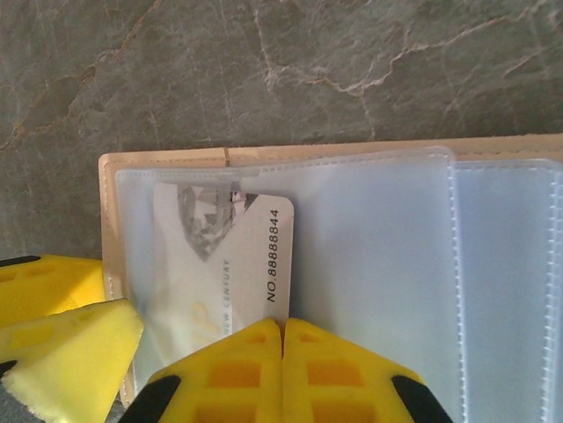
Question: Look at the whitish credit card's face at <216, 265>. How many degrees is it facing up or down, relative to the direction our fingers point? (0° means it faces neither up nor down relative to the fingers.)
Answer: 19 degrees up

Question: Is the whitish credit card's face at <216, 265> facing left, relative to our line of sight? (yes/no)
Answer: Yes

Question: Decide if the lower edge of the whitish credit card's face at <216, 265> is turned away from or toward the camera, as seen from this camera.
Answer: Away

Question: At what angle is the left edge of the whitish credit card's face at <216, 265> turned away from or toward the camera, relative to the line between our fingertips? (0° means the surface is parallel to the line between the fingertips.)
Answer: 33 degrees away

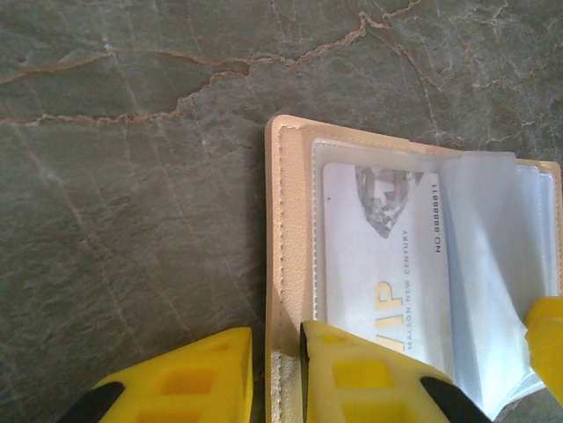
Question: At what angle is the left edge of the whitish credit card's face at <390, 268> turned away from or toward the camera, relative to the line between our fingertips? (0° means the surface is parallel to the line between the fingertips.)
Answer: 29 degrees toward

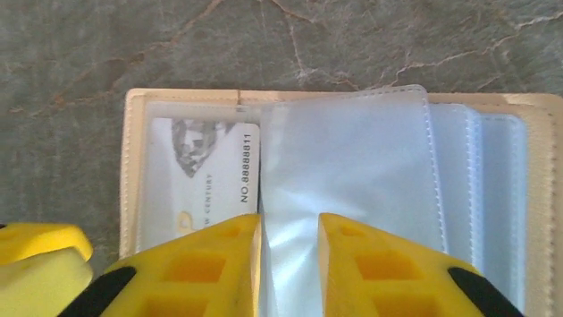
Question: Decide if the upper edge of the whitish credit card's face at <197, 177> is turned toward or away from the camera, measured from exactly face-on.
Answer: Toward

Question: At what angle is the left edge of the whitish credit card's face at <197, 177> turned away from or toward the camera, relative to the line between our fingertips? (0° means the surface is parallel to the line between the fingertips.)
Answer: 25 degrees away

